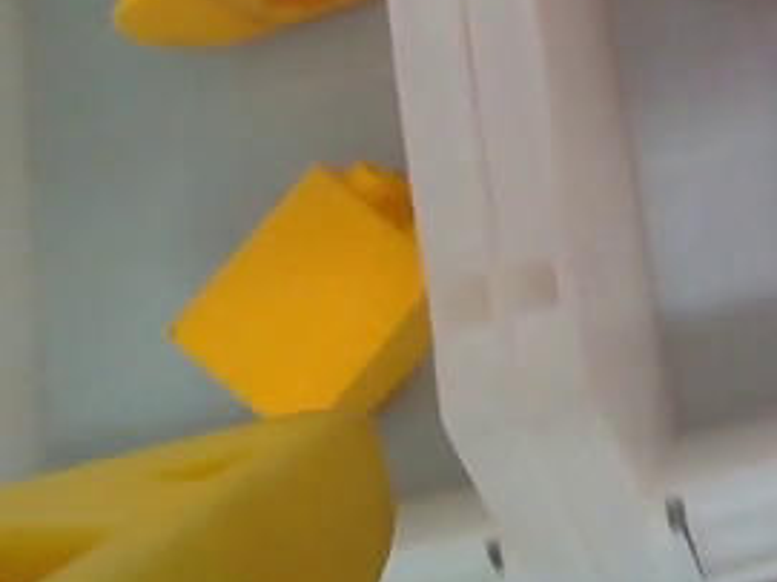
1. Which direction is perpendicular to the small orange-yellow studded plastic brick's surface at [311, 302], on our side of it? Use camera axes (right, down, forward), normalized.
(-0.35, -0.02, -0.94)
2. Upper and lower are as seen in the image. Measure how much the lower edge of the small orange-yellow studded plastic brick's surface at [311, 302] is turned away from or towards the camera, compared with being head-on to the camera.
1° towards the camera
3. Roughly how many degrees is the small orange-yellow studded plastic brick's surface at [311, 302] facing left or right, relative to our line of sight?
24° left
